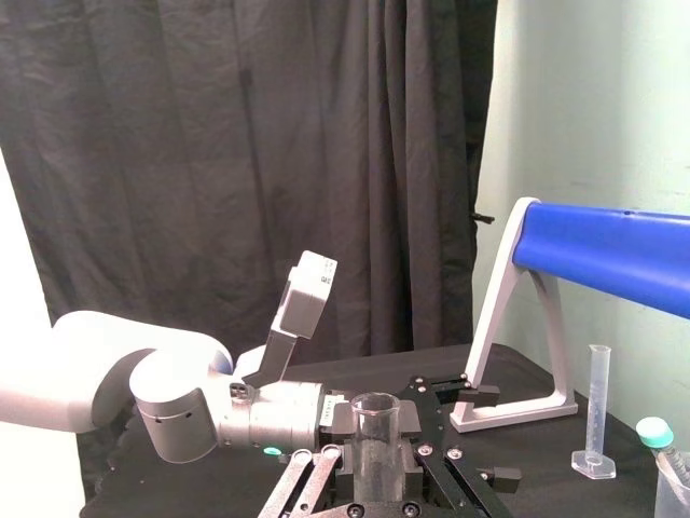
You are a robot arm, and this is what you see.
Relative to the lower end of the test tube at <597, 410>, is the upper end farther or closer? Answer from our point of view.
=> Closer
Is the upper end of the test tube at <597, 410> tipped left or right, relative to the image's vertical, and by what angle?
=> Right by 4°
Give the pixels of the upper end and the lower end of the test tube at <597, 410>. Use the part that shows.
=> <601, 345> and <592, 478>
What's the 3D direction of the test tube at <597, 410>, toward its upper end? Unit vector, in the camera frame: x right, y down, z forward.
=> x=-0.08, y=-0.97, z=-0.21
